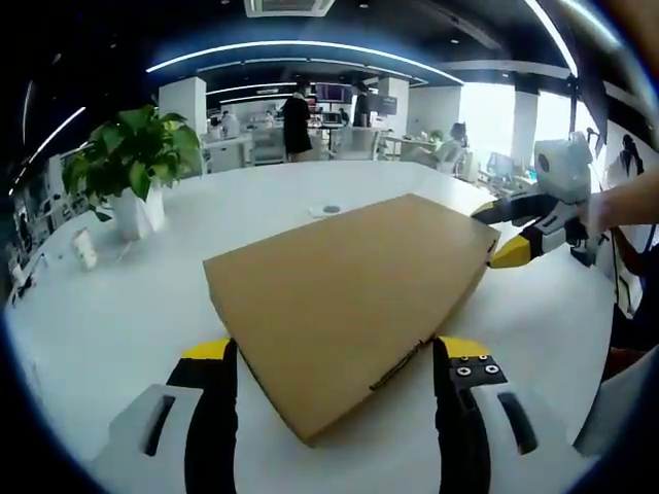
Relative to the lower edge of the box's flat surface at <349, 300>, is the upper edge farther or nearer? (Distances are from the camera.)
farther
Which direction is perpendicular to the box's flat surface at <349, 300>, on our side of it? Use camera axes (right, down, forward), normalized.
x=0.02, y=-0.83, z=-0.56
